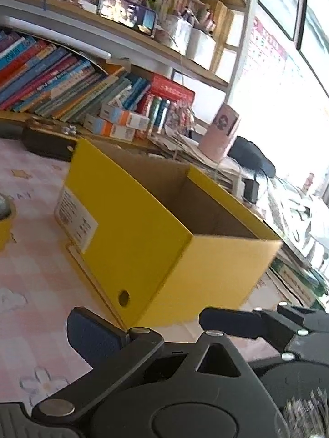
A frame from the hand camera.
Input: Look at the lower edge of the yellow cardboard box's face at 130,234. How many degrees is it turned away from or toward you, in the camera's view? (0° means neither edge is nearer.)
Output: 4 degrees toward me
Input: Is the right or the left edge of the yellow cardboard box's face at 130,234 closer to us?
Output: The right edge
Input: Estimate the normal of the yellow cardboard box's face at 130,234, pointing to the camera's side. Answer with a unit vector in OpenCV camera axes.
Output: (-0.66, -0.08, -0.75)
